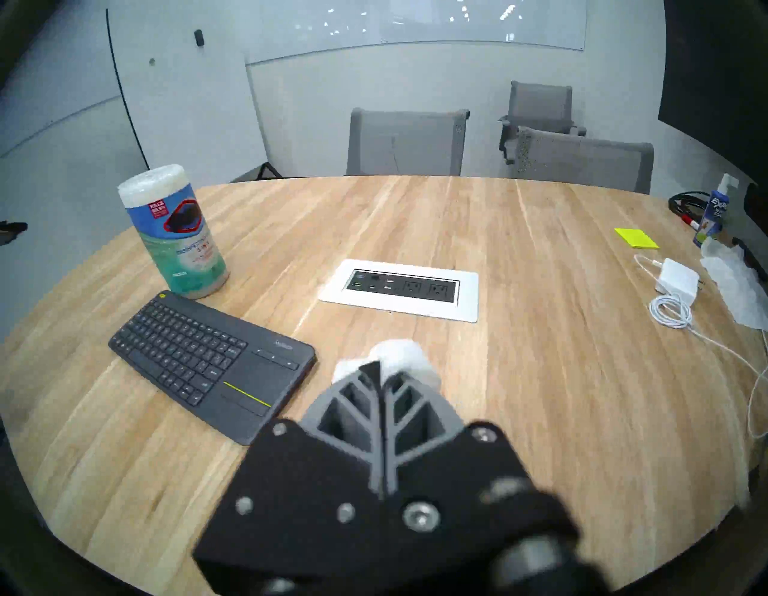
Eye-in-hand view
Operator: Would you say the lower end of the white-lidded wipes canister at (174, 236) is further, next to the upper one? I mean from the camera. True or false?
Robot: true
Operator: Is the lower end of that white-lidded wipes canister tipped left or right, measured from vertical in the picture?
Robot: right
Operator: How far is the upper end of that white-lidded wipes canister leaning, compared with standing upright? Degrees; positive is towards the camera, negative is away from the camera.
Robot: -1
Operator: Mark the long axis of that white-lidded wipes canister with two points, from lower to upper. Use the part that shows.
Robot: (203, 296) and (148, 170)
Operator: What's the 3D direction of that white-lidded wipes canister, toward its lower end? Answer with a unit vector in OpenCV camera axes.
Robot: (0.04, 0.78, 0.63)
